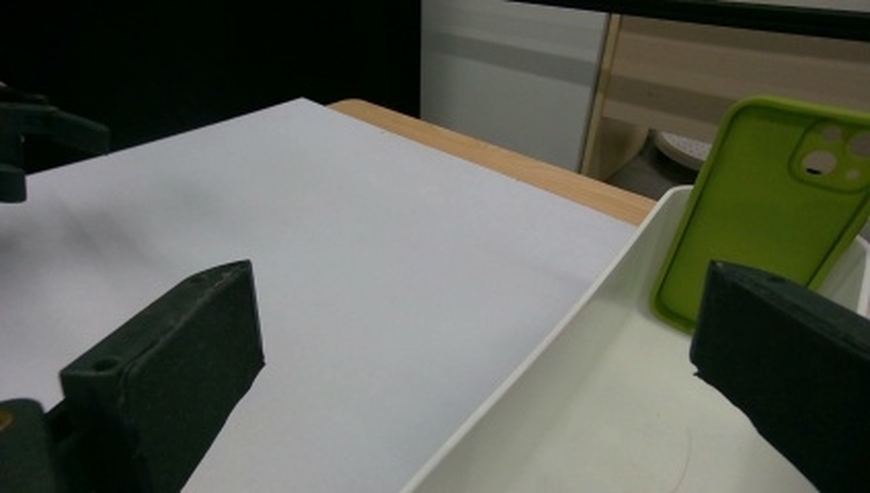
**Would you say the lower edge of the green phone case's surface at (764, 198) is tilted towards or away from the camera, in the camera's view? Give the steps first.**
Normal (right, down, forward): x=-0.64, y=0.39, z=-0.66
Result: Away from the camera.

